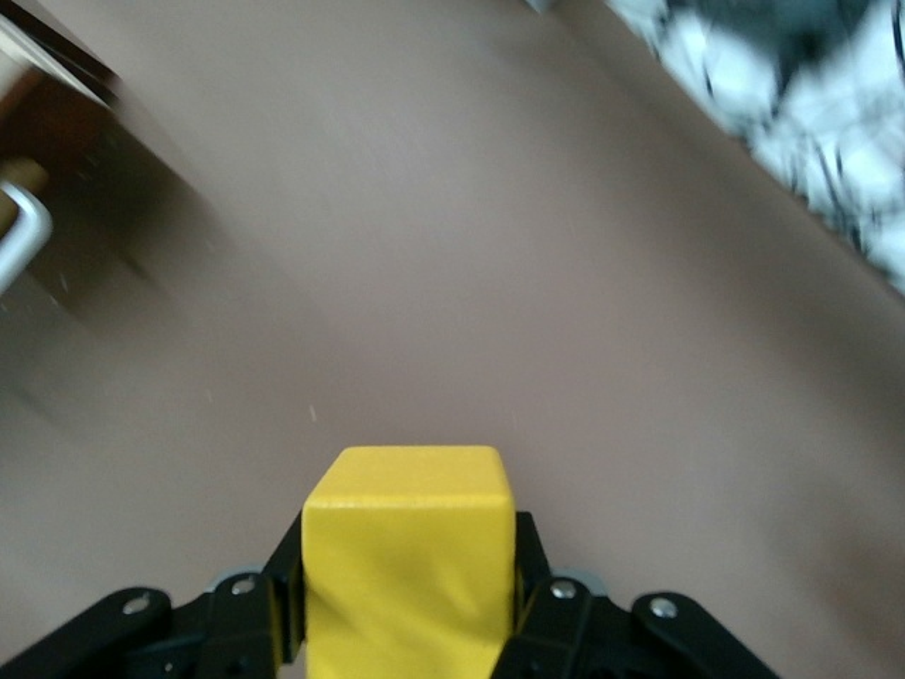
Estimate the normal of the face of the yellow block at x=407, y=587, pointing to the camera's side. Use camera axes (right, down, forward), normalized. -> (0.03, 0.03, -1.00)
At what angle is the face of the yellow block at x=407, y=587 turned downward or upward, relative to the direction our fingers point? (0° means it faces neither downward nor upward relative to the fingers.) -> Up by 5 degrees
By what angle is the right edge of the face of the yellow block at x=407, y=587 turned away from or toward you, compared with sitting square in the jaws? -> Away by 2 degrees
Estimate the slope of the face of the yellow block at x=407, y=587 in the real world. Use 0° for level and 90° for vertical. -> 5 degrees
